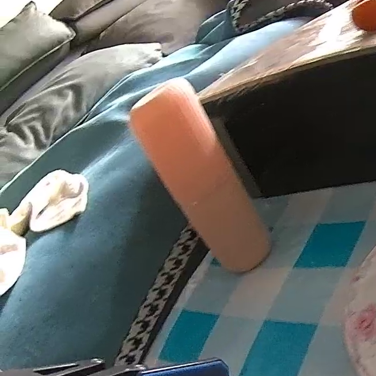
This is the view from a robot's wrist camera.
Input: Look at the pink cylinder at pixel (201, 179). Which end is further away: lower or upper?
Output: Lower
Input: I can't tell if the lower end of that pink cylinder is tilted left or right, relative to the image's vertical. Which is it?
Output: Right
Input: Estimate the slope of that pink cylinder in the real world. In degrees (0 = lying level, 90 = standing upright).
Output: 86°
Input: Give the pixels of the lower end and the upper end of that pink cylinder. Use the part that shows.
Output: (256, 266) and (152, 90)
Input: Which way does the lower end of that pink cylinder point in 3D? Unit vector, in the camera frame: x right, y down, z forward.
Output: [0.53, 0.77, 0.34]
